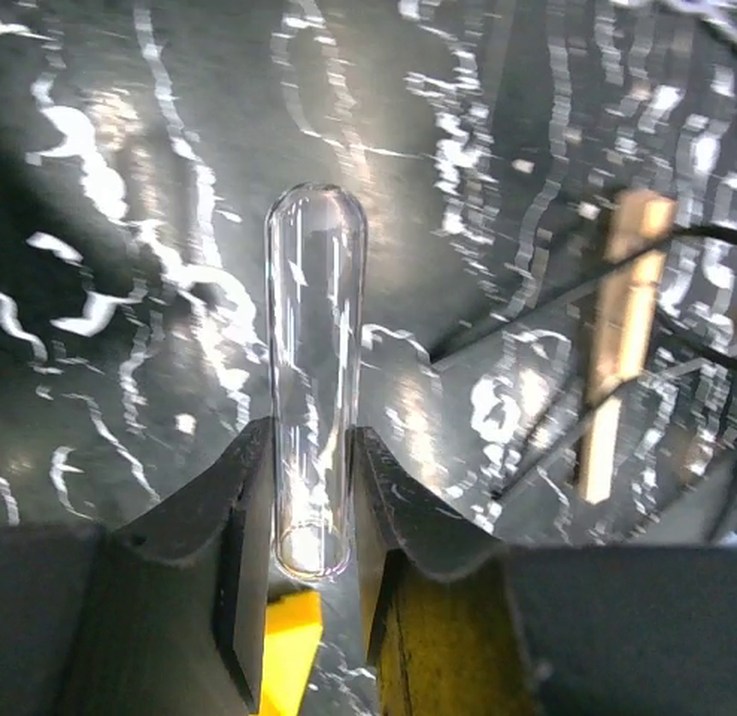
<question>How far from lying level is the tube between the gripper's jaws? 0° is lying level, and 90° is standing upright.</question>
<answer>2 deg</answer>
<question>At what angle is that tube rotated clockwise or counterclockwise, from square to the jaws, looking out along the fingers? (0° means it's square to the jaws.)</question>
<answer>1 deg clockwise</answer>
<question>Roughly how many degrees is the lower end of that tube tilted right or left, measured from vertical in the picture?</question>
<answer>1 deg left</answer>
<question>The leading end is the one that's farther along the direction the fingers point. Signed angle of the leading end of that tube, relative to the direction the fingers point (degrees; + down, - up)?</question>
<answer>-69</answer>
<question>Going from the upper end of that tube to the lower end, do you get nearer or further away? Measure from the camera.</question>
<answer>further away</answer>
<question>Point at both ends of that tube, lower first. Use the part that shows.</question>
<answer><309, 580> and <318, 184></answer>
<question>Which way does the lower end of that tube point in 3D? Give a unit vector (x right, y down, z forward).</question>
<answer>[-0.06, 0.88, 0.47]</answer>
